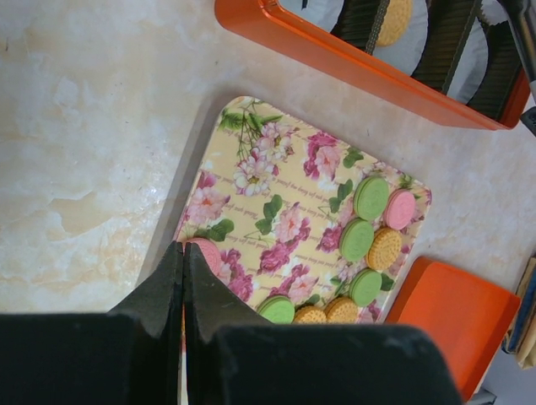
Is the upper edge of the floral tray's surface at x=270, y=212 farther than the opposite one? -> no
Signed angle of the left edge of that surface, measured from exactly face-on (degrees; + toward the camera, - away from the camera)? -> 40
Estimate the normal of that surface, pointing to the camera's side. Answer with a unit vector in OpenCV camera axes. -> (0.61, 0.26, -0.75)
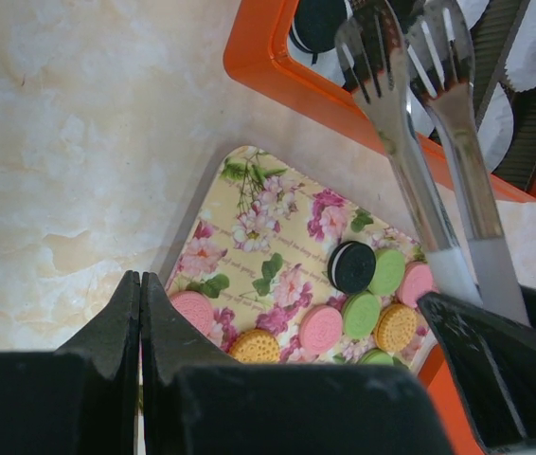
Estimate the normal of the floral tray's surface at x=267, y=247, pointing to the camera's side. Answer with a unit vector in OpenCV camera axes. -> (0.60, 0.18, -0.78)
